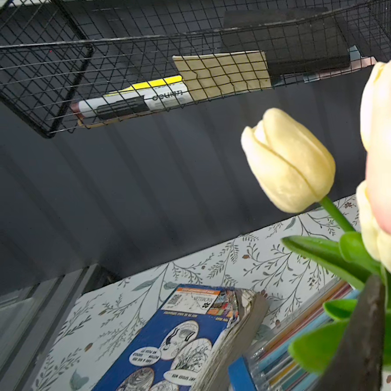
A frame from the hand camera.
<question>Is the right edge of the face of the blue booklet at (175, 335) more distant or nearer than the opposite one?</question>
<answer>Nearer.</answer>
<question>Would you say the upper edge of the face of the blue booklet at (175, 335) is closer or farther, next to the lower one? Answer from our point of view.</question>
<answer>Farther.</answer>
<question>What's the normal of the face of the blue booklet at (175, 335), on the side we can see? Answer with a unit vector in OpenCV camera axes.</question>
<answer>[-0.43, -0.77, -0.47]</answer>
